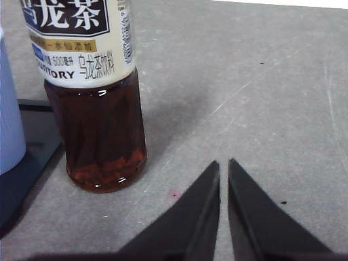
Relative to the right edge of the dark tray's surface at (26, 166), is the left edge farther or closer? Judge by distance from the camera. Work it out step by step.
Normal (right, down, forward): [-0.09, -0.76, -0.64]
Result: farther
